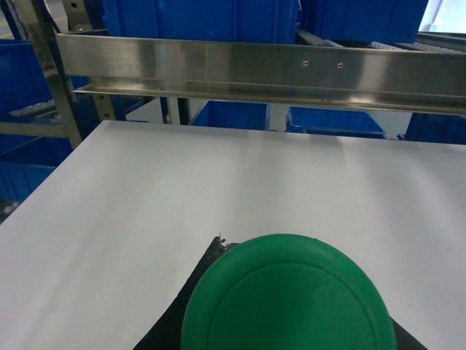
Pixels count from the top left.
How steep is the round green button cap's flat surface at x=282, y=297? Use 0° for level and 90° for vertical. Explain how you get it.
Normal (right, down, forward): [-0.08, -0.41, -0.91]
Up: [0.01, -0.79, -0.61]
Result: 29°.
